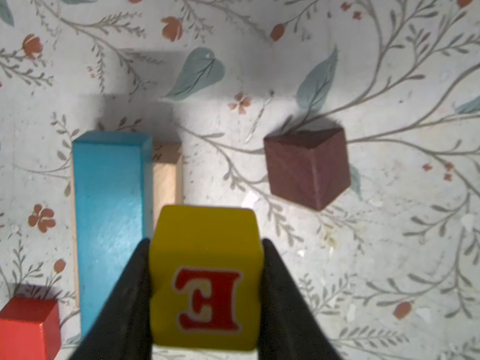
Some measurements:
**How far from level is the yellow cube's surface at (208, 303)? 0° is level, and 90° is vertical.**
4 deg.

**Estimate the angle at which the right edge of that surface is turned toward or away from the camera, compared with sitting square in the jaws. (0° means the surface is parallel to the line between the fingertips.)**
Toward by 4 deg.

